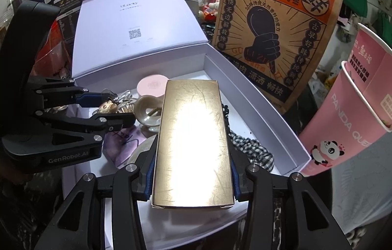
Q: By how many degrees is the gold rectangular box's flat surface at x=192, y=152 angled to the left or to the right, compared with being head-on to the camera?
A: Left by 4°
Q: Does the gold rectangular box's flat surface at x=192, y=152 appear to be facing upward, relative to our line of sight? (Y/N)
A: Y
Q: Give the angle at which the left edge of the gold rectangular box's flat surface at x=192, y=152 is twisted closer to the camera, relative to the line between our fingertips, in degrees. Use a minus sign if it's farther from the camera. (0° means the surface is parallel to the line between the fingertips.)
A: -3
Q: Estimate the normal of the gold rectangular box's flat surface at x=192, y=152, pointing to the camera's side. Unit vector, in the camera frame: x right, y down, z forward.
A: x=-0.04, y=-0.54, z=-0.84
